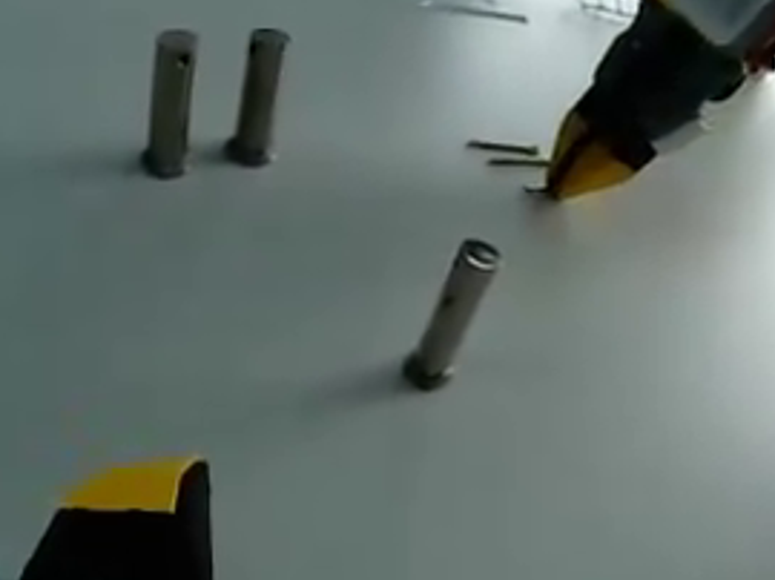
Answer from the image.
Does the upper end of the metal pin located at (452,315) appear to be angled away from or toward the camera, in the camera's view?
Toward the camera.
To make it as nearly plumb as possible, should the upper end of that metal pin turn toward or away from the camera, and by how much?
0°.
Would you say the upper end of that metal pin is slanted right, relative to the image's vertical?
Yes.
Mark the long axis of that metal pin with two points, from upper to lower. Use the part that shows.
(485,242) and (419,388)
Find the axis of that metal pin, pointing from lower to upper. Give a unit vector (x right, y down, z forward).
[0.23, -0.69, -0.69]
